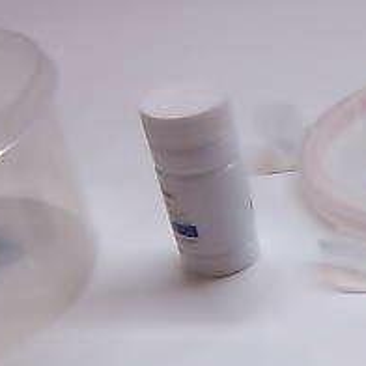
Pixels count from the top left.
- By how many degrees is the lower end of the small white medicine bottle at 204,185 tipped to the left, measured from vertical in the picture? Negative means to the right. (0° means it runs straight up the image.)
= -15
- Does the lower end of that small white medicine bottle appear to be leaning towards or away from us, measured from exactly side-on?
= Away
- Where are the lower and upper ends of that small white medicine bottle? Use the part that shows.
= 228,277 and 178,87
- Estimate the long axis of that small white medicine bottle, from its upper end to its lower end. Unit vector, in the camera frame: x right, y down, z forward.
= [0.24, 0.86, 0.45]
